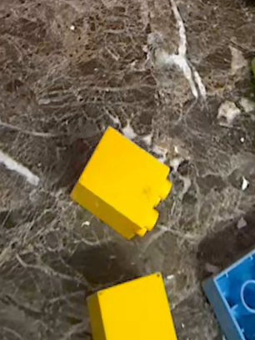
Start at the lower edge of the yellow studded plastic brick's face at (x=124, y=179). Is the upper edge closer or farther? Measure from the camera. farther
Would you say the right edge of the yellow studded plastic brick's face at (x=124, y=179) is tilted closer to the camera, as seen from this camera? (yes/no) no
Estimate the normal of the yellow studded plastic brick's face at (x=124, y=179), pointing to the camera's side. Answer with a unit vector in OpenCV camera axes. x=0.22, y=-0.23, z=-0.95
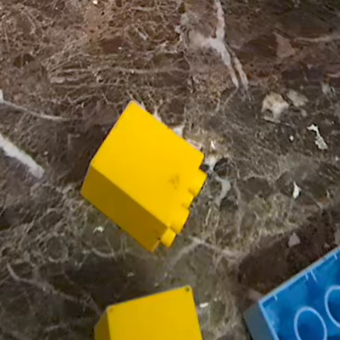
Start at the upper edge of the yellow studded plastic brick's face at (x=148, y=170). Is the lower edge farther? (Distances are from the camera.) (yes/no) no
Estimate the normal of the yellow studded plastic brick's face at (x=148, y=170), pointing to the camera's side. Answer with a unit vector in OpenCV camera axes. x=0.22, y=-0.34, z=-0.91
